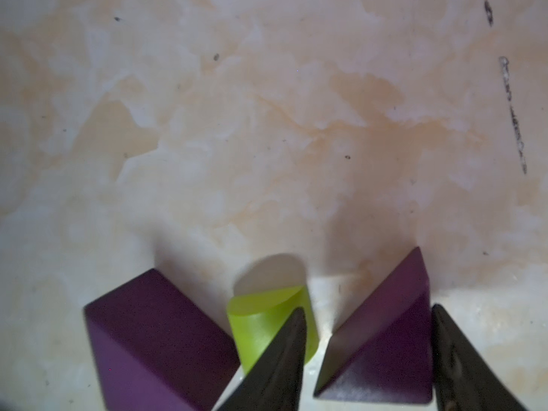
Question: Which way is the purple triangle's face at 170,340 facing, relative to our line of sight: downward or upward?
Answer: Up.

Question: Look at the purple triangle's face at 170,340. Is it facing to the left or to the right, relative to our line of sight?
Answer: Right.

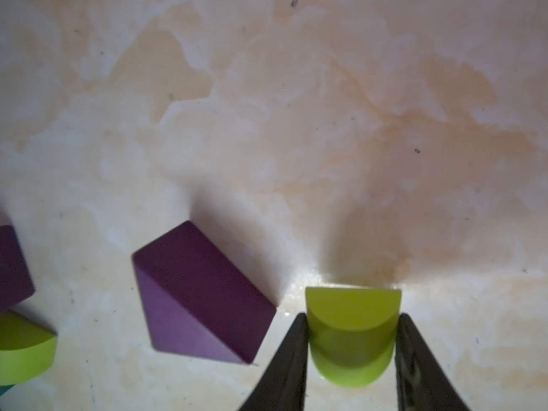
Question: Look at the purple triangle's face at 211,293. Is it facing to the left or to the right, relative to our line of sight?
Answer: Right.

